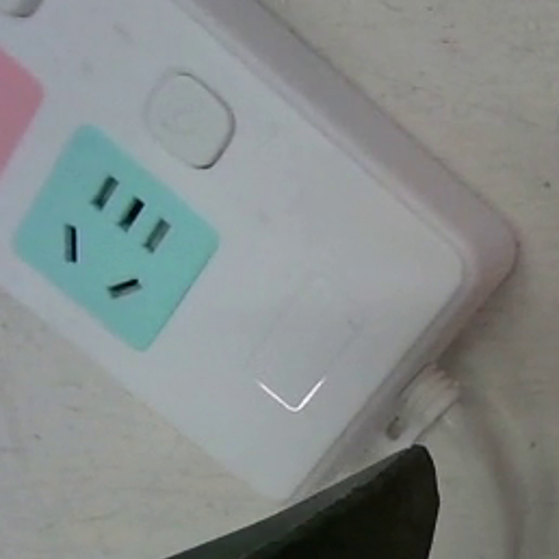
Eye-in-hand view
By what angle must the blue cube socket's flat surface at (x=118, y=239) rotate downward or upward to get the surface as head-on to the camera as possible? turn it 13° up
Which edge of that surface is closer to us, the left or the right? right
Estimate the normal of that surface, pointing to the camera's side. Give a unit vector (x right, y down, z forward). x=-0.52, y=0.21, z=-0.83
